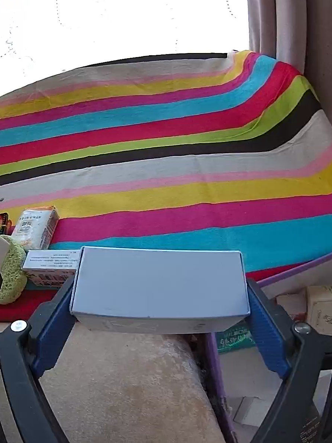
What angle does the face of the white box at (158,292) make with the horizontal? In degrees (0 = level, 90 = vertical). 10 deg
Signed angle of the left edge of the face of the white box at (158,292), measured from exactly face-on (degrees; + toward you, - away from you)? 0
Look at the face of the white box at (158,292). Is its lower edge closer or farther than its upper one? Closer
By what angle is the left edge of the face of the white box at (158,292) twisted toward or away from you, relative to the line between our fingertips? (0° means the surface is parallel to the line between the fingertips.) 0 deg
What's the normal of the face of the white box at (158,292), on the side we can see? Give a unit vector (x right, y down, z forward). (0.02, -0.59, -0.81)
